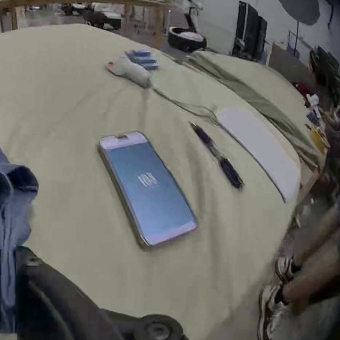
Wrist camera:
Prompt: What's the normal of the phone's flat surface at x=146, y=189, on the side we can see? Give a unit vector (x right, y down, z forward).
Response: (0.40, -0.65, -0.64)

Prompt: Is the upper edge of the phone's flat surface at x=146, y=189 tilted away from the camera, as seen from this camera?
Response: Yes

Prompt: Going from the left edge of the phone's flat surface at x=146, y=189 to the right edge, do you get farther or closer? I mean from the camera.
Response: Farther

